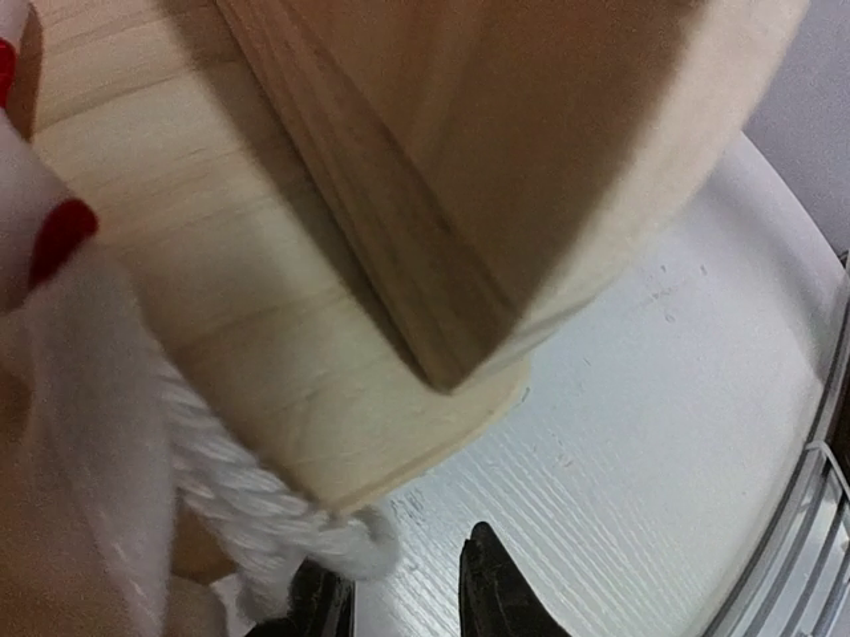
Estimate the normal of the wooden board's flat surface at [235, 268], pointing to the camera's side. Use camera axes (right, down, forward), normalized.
(0.21, -0.37, -0.90)
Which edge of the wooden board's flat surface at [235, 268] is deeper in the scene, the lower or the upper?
the upper edge
